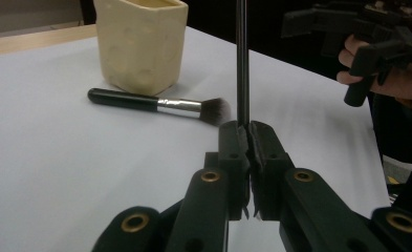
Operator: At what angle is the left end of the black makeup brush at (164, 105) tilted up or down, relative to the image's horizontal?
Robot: 8 degrees up.
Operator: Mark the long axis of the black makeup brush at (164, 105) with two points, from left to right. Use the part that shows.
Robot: (88, 94) and (230, 115)
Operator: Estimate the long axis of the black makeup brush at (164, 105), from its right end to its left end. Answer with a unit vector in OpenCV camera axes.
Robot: x=-0.99, y=-0.14, z=-0.05
